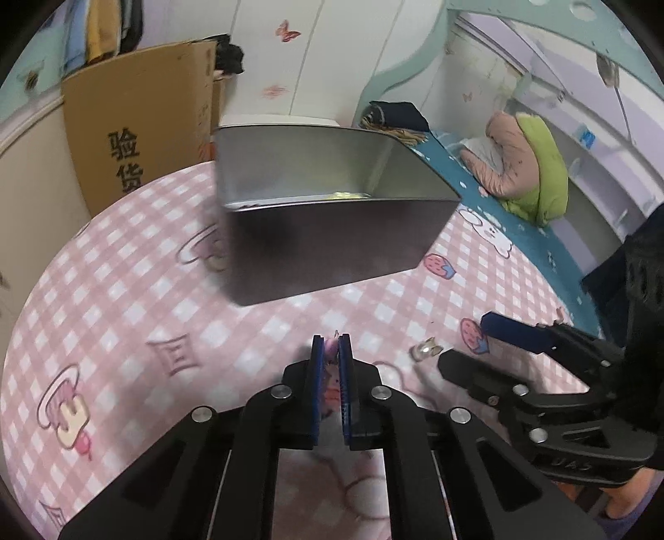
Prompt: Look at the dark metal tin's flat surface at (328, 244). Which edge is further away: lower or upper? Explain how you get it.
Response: Normal (right, down, forward): (0.39, 0.76, -0.51)
Result: Lower

